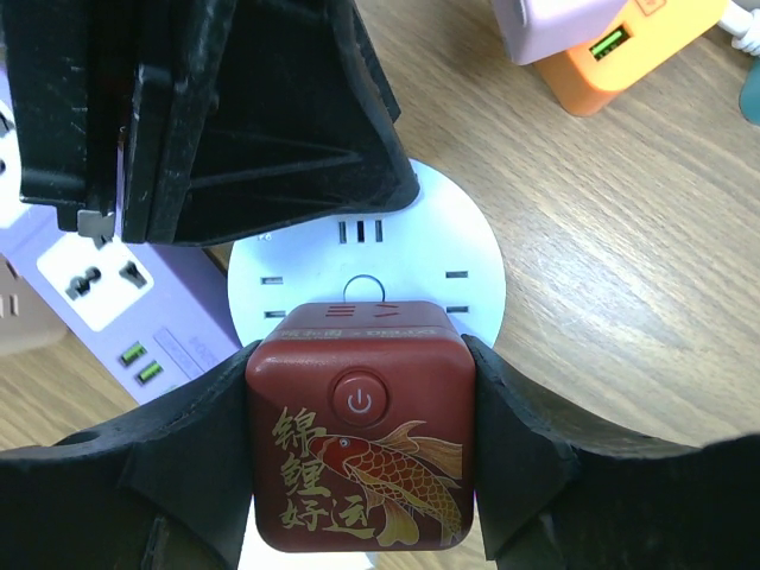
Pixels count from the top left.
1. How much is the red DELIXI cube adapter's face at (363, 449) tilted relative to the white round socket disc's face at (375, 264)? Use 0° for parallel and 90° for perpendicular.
7 deg
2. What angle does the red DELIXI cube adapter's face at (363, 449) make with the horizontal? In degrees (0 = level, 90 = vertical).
9 deg
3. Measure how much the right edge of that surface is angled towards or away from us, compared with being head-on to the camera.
2 deg towards
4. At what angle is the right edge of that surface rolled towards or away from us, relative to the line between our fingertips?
0 deg
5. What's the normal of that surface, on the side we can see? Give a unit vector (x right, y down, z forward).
(-0.01, 0.06, -1.00)
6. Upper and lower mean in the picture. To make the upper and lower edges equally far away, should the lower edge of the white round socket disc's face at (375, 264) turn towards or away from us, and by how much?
turn it 8 deg towards us
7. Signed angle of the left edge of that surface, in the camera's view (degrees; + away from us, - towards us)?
4
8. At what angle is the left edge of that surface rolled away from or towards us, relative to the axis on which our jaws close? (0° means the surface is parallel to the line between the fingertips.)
3 deg away
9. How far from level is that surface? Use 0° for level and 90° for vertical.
5 deg
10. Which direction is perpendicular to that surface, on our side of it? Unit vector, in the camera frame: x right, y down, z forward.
(-0.07, 0.18, -0.98)
